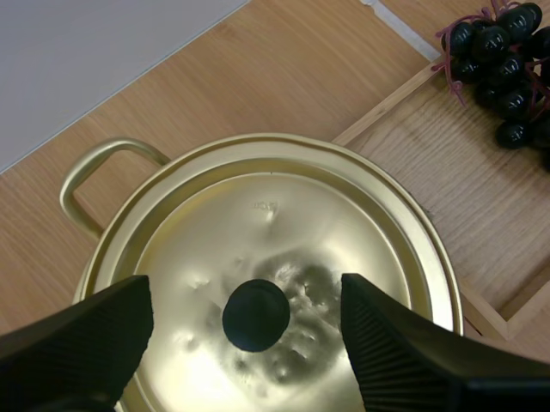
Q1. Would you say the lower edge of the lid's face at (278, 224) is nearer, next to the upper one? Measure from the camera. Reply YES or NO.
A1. YES

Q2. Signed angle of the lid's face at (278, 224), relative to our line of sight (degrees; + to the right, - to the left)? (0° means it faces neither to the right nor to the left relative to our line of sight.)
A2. -5

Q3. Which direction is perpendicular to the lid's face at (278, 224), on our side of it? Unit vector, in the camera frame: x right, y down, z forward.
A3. x=-0.09, y=-0.27, z=-0.96

